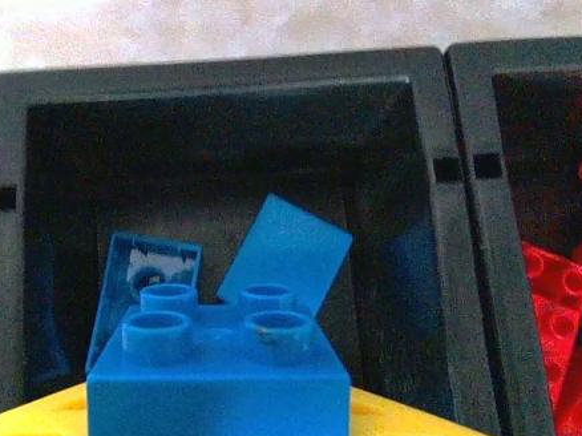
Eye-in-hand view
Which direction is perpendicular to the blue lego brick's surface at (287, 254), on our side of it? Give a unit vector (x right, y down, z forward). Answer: x=0.13, y=-0.20, z=-0.97
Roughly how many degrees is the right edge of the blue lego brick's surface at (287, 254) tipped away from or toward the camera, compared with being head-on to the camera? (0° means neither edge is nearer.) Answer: away from the camera by 7 degrees
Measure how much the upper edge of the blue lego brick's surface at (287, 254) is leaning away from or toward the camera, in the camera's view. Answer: away from the camera by 7 degrees
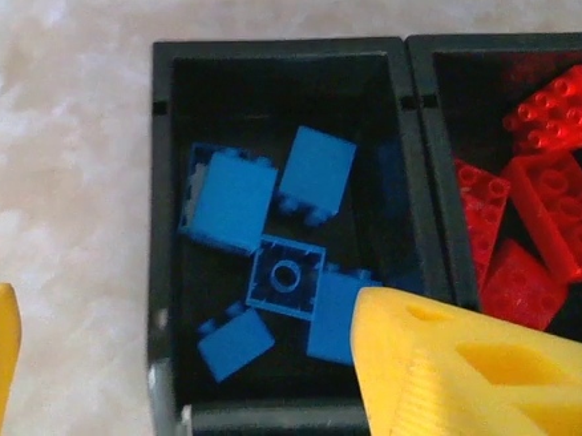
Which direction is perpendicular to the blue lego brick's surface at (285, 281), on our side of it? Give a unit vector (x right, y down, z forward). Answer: x=0.09, y=-0.14, z=-0.99
